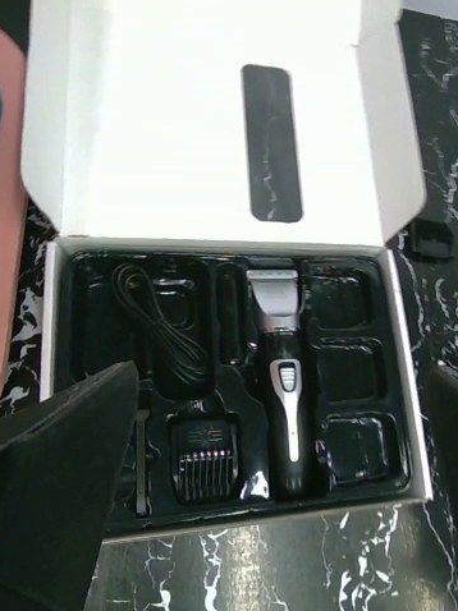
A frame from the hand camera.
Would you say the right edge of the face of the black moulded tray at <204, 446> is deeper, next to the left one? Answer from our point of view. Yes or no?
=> Yes
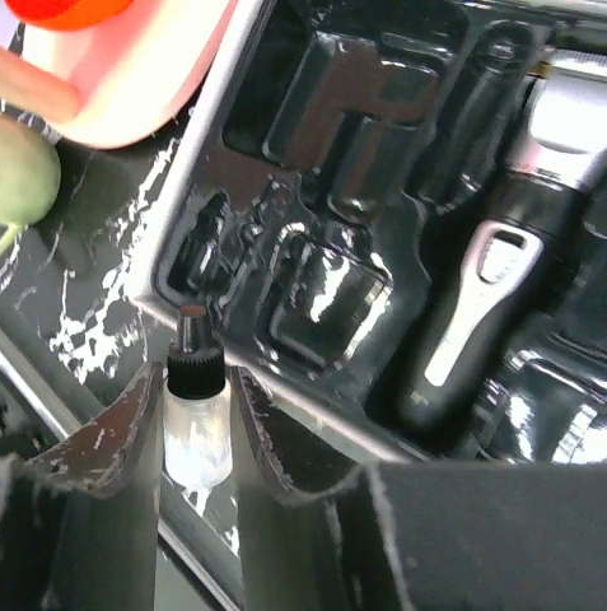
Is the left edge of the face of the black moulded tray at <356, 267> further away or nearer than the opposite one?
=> Further away
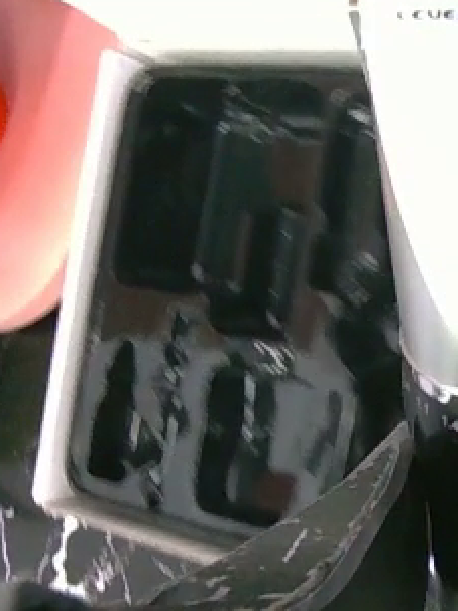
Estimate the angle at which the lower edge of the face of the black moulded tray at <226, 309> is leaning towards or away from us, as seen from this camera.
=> Towards us by 10°
